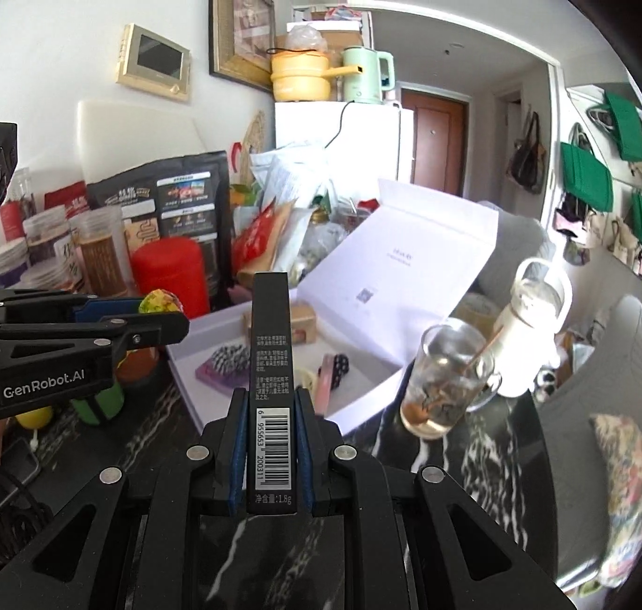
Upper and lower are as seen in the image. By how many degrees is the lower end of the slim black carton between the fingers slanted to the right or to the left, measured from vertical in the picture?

To the left by 1°

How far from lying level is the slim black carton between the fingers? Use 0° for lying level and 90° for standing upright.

16°

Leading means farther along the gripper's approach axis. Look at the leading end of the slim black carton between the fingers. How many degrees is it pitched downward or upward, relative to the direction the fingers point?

Upward by 37°

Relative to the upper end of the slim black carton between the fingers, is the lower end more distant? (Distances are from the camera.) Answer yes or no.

No

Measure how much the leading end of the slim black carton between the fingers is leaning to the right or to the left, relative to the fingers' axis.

To the right by 1°

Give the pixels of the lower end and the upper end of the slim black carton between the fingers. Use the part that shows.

(269, 514) and (272, 272)

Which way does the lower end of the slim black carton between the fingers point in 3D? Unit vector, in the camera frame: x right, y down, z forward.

(0.10, 0.75, -0.66)

